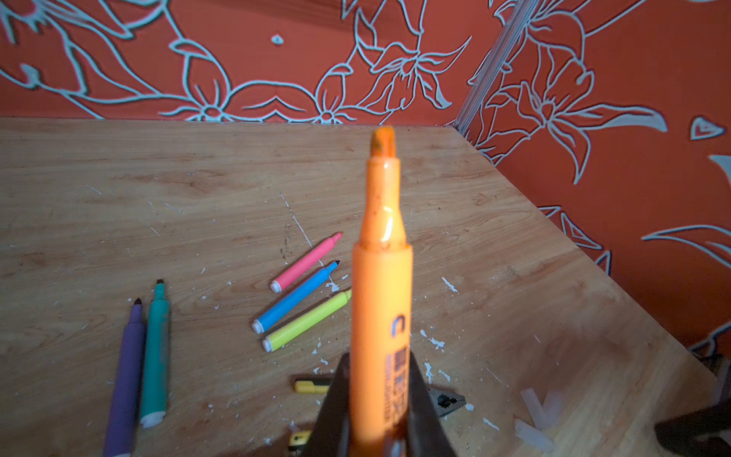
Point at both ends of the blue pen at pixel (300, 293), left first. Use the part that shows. (254, 330) and (339, 261)
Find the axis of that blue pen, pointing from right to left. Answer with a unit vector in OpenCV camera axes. x=-0.61, y=0.44, z=-0.65
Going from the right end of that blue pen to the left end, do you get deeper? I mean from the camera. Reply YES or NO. NO
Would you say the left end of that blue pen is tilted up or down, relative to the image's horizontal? Down
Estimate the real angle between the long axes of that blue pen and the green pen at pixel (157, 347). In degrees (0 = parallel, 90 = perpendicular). 64°
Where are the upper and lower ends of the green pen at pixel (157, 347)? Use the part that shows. (160, 279) and (152, 426)
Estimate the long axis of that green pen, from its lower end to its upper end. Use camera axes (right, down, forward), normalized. x=-0.40, y=-0.73, z=0.55
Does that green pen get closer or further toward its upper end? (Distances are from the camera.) Further
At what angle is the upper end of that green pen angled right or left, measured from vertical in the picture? Right by 3°
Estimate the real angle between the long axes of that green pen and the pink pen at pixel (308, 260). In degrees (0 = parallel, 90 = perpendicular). 61°
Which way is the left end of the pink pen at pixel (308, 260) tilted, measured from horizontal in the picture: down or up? Down
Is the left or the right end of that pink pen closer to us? Left
